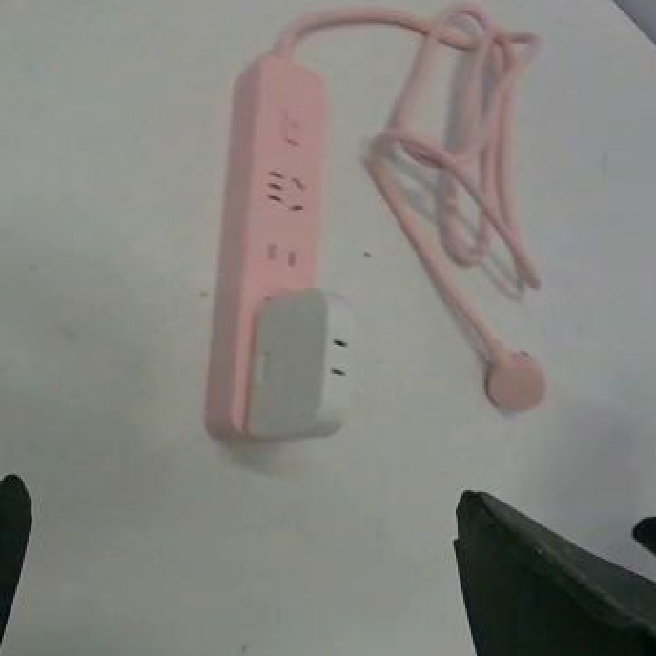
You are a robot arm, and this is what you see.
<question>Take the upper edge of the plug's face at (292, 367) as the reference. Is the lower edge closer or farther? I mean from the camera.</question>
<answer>closer</answer>
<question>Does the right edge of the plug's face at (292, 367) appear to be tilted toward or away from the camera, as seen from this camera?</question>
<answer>toward</answer>
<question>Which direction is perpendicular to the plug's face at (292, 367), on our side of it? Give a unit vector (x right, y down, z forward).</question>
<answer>x=-0.75, y=-0.24, z=-0.62</answer>
